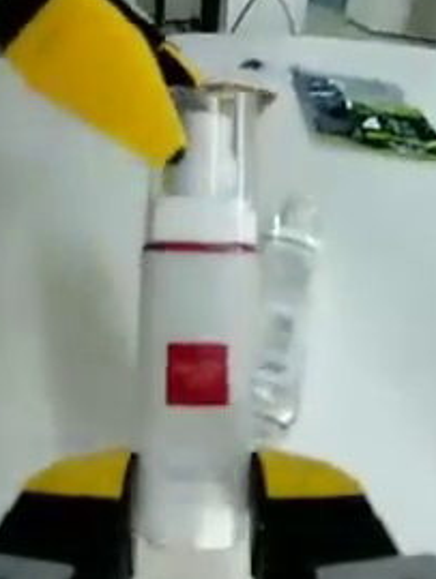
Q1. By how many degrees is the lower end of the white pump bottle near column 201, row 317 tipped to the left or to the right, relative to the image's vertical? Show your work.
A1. Ends: lower column 185, row 547; upper column 214, row 85
Result: 4° left

